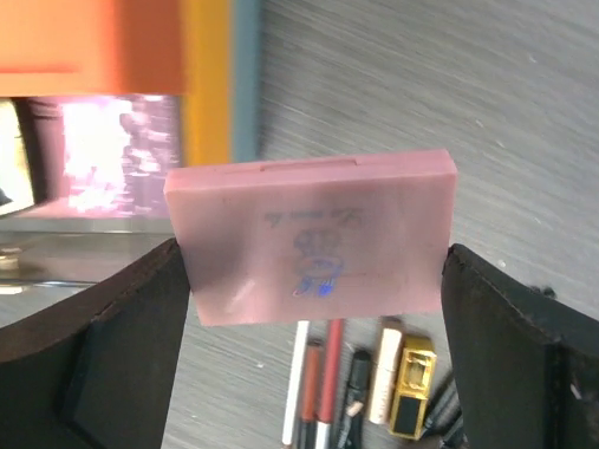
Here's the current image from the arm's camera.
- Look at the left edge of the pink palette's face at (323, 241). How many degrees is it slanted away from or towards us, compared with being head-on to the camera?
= 0°.
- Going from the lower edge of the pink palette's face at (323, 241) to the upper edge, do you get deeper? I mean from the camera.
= No.
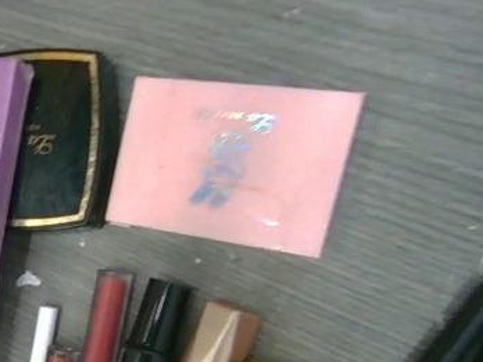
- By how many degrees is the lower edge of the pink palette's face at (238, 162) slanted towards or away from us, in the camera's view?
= Towards by 11°.
